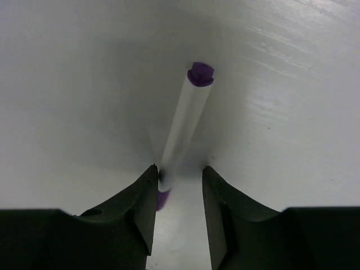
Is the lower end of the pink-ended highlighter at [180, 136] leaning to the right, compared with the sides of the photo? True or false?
False
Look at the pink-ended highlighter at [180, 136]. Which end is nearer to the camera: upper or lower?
Upper
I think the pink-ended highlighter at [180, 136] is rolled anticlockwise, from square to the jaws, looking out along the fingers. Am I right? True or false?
False
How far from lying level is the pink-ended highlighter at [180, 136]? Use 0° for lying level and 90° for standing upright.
2 deg
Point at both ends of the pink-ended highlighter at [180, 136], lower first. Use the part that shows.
[156, 209] and [204, 63]
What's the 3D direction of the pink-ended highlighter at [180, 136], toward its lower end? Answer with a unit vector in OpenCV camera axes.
x=-0.24, y=0.74, z=0.63
